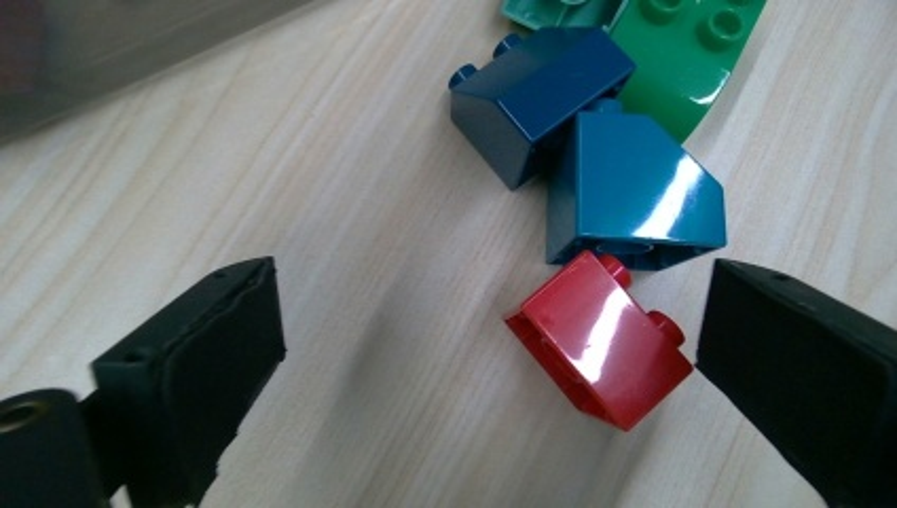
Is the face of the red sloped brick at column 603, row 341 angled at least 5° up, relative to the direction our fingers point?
Yes
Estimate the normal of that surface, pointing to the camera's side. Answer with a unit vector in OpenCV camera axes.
x=0.01, y=-0.18, z=-0.98
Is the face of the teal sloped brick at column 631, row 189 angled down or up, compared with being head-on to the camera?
Up
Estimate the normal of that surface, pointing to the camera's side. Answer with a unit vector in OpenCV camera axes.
x=0.00, y=-0.20, z=-0.98
